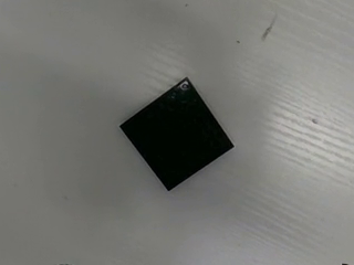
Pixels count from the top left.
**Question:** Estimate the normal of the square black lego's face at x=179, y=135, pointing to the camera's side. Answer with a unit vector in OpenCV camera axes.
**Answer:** x=-0.08, y=0.15, z=-0.99

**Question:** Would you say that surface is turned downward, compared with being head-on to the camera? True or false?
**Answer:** True

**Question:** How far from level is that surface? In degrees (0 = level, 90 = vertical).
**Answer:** 0 degrees

